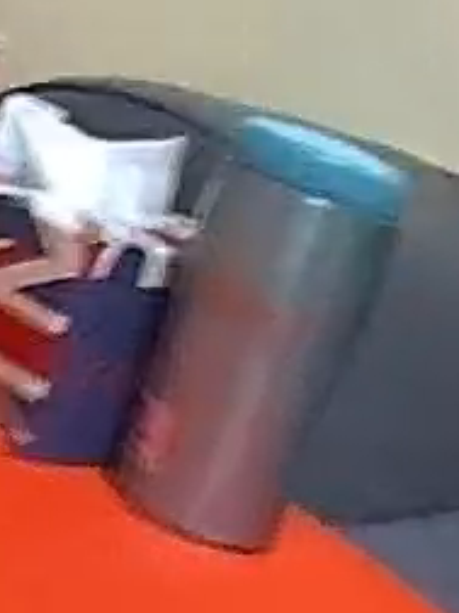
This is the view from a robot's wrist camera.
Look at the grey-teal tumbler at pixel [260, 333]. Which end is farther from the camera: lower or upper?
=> lower
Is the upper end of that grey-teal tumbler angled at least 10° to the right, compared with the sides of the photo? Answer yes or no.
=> yes
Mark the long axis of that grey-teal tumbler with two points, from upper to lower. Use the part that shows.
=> [332, 135] and [184, 533]
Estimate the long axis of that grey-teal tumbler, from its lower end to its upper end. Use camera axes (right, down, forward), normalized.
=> [0.35, -0.92, -0.16]
